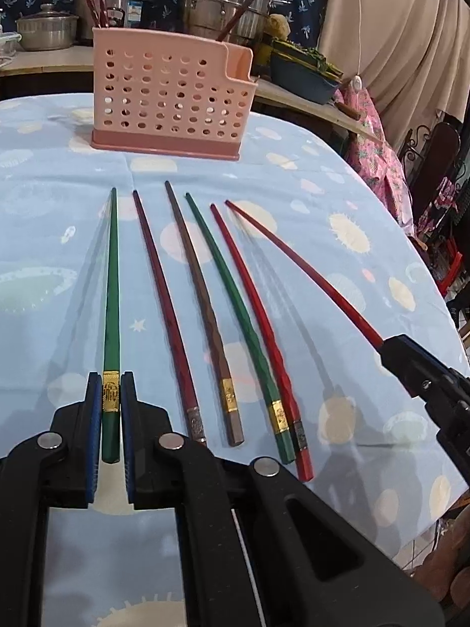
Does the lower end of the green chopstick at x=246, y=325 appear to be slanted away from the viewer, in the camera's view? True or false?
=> false
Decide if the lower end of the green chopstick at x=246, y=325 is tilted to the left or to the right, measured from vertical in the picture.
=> right
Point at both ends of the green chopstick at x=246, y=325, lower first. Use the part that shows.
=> x=289, y=463 and x=186, y=193
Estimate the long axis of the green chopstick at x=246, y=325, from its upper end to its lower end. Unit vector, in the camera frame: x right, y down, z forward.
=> (0.34, 0.83, -0.44)
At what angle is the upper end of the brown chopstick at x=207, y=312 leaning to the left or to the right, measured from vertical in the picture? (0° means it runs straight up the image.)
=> 15° left
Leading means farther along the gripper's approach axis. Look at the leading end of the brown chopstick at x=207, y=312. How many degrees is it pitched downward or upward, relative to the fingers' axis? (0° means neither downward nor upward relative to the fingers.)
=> 39° up
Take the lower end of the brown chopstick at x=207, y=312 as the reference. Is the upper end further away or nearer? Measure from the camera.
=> further away
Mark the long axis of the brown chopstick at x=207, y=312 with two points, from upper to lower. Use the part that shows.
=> x=165, y=181 and x=236, y=445
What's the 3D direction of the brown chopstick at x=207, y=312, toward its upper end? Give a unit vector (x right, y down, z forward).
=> (-0.27, -0.84, 0.48)
